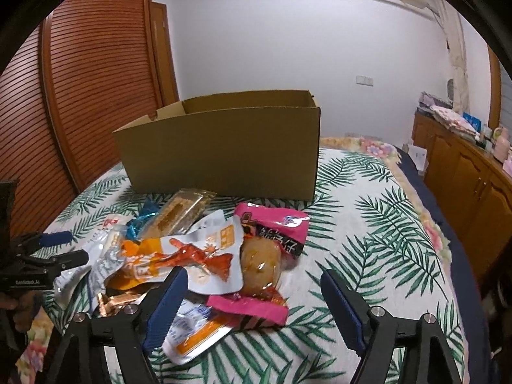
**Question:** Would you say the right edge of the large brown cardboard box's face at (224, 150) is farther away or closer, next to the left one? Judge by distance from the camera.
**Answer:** Closer

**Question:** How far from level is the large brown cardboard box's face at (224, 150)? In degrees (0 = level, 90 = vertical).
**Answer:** 88 degrees

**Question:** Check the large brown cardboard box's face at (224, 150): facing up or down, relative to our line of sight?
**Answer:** Down

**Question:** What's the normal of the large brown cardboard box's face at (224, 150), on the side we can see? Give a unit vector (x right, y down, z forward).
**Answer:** (-0.19, 0.58, -0.79)

